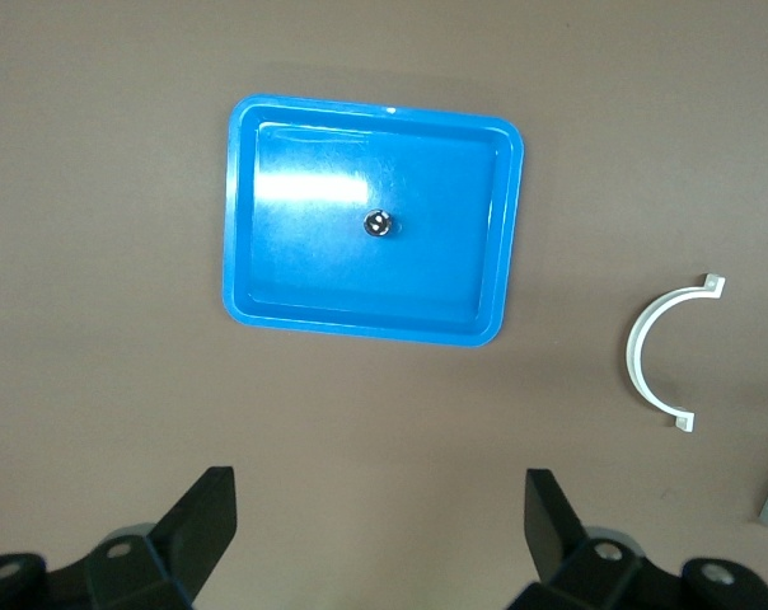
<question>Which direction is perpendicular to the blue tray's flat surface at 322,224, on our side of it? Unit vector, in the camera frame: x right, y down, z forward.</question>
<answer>(-0.05, 0.16, -0.99)</answer>
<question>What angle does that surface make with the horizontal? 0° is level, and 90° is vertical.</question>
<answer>0 degrees</answer>
